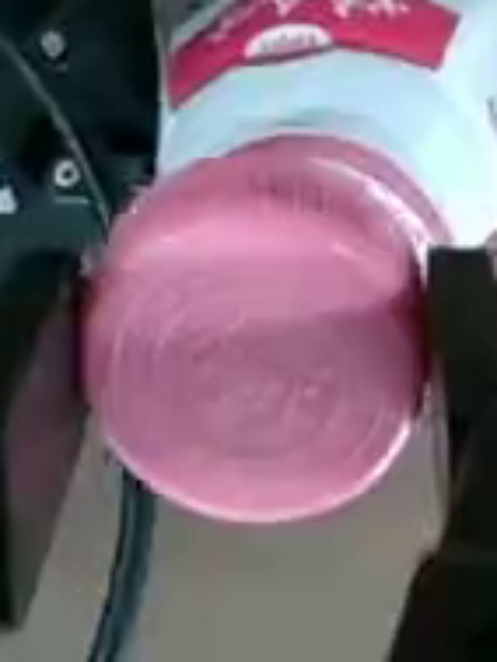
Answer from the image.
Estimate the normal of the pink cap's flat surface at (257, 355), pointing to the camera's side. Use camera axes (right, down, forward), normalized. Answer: (-0.07, 0.34, -0.94)
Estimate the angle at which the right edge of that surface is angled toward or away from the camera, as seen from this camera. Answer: toward by 4 degrees
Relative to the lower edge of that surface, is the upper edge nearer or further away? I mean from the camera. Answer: nearer
